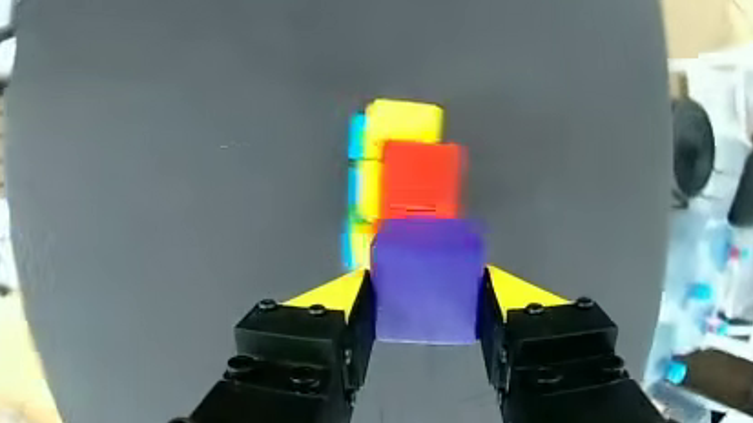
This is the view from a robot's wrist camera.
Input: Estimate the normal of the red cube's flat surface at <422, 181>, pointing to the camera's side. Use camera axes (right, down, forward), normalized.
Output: [0.16, 0.13, -0.98]
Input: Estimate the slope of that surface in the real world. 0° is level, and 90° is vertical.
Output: 2°.
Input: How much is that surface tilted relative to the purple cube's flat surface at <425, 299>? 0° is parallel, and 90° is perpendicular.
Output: 24°.
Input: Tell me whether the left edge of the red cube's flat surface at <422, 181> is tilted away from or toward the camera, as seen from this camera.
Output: Toward.
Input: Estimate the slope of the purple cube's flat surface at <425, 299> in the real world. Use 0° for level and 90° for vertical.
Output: 24°.
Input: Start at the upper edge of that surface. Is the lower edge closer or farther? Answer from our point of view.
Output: Farther.
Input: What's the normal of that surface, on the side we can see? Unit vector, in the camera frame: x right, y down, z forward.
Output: [-0.15, 0.39, -0.91]
